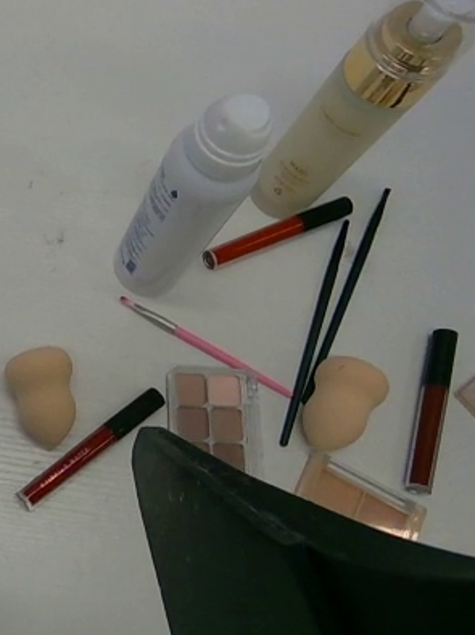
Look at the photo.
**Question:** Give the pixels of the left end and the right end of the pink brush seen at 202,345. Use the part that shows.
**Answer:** 119,299 and 291,395

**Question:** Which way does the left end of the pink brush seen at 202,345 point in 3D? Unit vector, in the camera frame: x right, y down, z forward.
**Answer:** (-0.85, -0.50, -0.18)

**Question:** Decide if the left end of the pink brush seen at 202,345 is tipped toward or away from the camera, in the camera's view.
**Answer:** toward the camera

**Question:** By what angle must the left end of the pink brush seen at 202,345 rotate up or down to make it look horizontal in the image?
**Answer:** turn it down by 29°

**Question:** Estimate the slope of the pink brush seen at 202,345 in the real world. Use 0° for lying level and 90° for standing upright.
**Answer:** 1°

